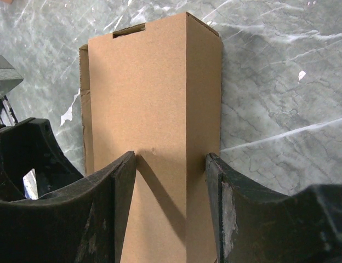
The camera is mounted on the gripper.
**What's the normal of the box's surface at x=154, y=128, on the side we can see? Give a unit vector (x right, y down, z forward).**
[-0.55, 0.10, -0.83]

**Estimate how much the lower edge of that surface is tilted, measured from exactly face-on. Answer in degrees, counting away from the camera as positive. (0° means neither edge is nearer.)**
6

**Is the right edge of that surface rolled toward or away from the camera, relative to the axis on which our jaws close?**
toward

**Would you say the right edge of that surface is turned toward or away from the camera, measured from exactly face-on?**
toward

